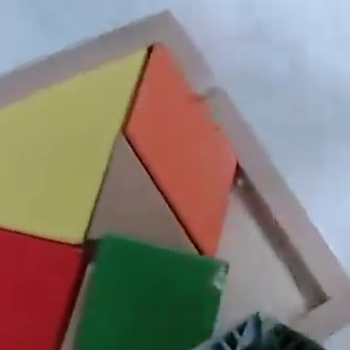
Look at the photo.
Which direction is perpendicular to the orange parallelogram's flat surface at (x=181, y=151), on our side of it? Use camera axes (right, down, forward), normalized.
[-0.02, -0.37, -0.93]
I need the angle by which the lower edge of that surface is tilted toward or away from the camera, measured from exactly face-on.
24 degrees toward the camera
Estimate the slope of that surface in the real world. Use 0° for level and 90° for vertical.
2 degrees
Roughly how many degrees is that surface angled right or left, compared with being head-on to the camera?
0 degrees
